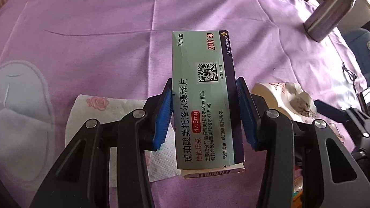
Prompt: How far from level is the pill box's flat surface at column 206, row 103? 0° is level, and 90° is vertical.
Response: 17°

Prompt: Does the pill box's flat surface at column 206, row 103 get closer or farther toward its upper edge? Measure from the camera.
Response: farther

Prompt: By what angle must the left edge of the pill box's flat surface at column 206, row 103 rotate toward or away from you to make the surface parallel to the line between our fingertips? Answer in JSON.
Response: {"turn": "away", "degrees": 3}

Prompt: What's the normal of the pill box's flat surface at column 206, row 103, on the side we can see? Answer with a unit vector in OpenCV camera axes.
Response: [-0.06, -0.16, -0.99]

